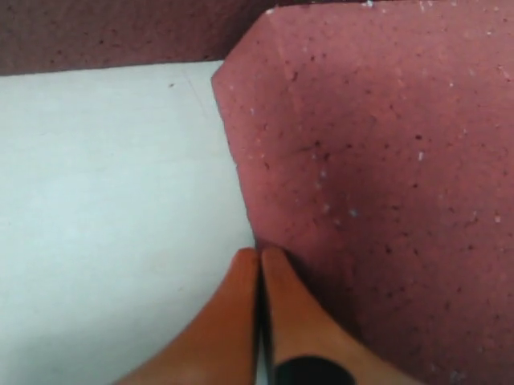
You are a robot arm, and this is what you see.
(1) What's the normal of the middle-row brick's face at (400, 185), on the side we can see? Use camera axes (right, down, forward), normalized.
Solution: [0.41, -0.13, -0.90]
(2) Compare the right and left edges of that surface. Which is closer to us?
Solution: left
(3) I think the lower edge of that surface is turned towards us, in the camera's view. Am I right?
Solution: yes
